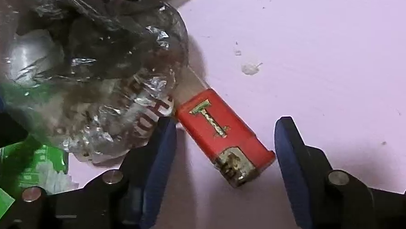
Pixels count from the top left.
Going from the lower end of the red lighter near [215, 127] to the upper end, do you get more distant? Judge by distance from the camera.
yes
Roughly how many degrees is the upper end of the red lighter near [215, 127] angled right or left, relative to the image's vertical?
left by 39 degrees
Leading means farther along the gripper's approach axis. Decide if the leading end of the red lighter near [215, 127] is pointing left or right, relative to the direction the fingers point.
left
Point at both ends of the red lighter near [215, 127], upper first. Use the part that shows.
[176, 76] and [256, 176]
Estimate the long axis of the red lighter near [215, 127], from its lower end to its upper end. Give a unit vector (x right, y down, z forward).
x=-0.56, y=-0.71, z=0.44
